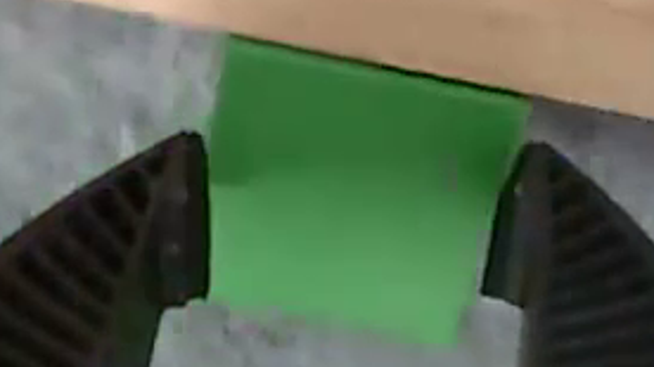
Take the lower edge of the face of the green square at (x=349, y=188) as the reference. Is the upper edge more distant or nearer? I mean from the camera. Nearer.
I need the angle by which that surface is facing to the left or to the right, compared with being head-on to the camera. 1 degree left.
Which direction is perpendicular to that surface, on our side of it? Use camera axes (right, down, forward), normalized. [-0.03, 0.51, -0.86]
